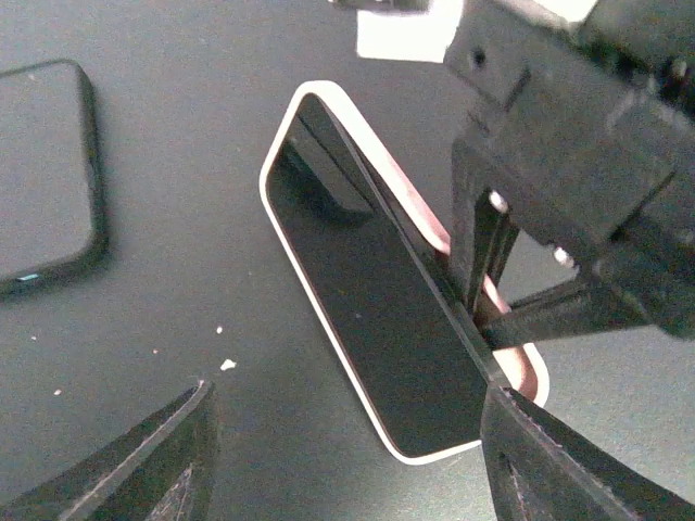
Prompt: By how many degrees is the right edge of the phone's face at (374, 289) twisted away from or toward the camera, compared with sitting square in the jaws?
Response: 49° toward

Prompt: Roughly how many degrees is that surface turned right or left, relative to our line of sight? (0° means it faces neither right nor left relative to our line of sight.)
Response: 49° left

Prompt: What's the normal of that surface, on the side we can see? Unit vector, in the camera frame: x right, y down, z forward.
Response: (-0.76, 0.22, -0.60)

